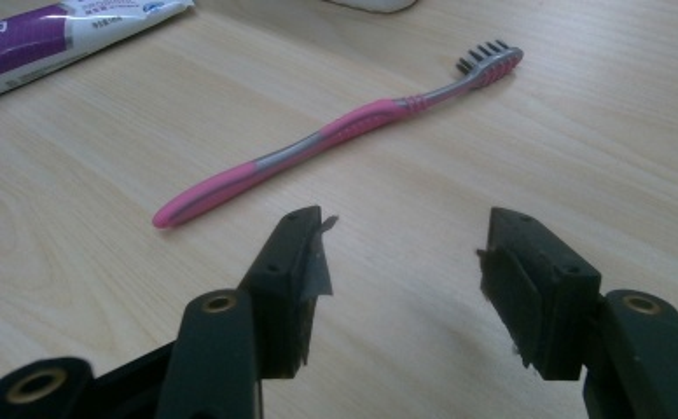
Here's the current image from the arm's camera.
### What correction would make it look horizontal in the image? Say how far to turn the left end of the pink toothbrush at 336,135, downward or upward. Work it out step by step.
Ends: left 150,219; right 523,52
Result: Turn it 24° up

